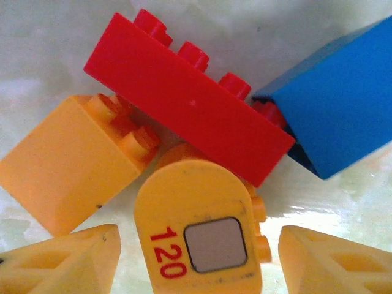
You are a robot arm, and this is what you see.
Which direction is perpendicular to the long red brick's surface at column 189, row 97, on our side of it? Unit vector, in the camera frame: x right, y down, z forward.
[-0.05, 0.23, -0.97]
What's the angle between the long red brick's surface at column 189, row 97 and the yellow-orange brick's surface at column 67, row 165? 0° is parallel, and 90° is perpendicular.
2 degrees
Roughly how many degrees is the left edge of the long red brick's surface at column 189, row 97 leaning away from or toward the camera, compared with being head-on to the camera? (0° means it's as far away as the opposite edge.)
4 degrees away
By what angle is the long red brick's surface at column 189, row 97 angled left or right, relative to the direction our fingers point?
2 degrees left
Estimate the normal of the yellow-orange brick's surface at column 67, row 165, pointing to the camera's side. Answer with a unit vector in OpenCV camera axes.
[-0.02, 0.22, -0.98]
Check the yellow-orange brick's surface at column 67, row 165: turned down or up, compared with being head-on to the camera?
down
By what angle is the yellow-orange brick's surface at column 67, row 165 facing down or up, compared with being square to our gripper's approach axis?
16 degrees up
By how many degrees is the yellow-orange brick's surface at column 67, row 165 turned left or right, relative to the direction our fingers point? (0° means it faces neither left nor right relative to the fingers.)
0 degrees
